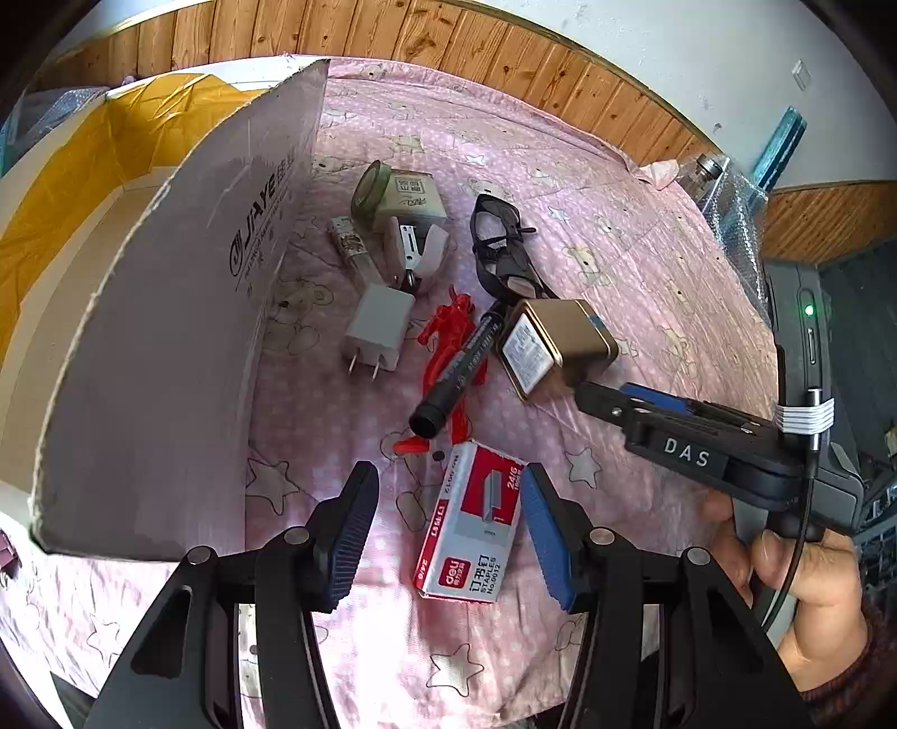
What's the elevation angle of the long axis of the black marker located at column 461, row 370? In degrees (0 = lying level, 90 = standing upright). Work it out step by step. Ends: upper column 505, row 304; lower column 417, row 435
Axis, lower to upper (right, down, forward): [0.41, -0.57, 0.71]
Up: [0.30, -0.51, -0.81]
Result: 9 degrees
